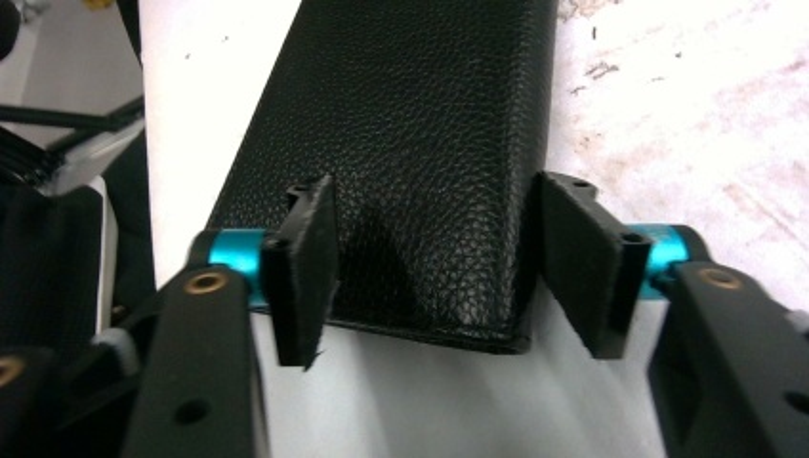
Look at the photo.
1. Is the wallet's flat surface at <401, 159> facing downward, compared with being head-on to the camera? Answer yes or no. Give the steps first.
Normal (right, down, forward): [-0.31, -0.40, -0.86]
Result: No.
